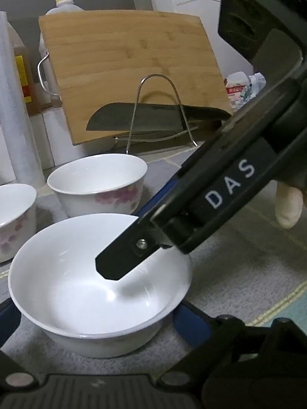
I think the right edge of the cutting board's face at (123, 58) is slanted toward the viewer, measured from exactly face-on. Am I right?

no

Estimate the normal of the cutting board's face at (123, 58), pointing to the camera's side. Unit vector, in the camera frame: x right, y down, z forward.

x=0.48, y=0.09, z=-0.87

